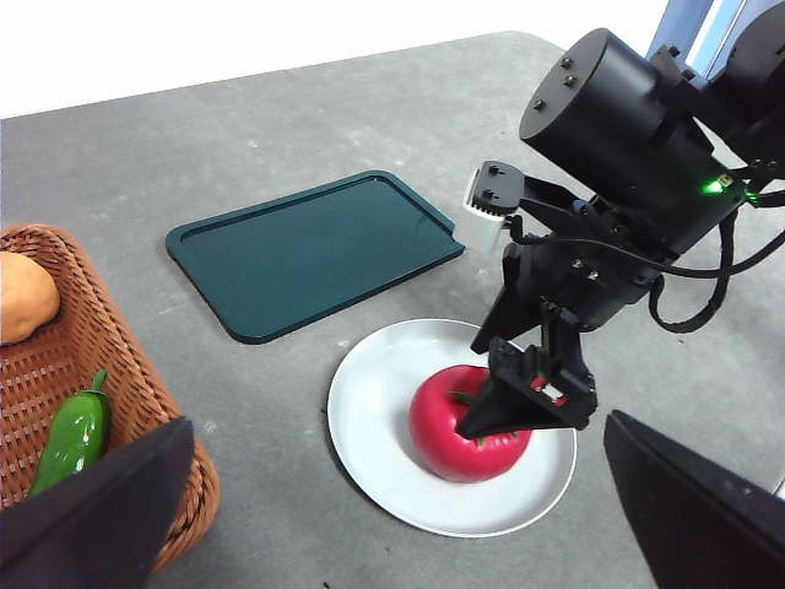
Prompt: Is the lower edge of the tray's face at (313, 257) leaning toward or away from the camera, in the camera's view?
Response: Toward

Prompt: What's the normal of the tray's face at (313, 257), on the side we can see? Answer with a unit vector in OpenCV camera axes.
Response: (0.14, -0.71, -0.68)

